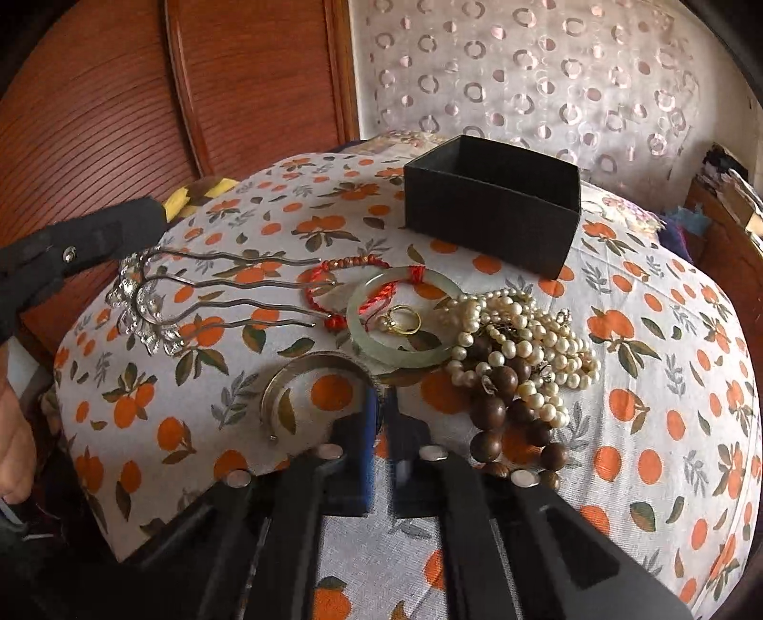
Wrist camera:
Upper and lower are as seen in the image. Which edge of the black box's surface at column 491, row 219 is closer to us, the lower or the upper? upper
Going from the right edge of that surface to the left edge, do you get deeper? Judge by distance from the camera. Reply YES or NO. YES
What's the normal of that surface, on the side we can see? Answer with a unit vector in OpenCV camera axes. (-0.53, 0.66, -0.54)
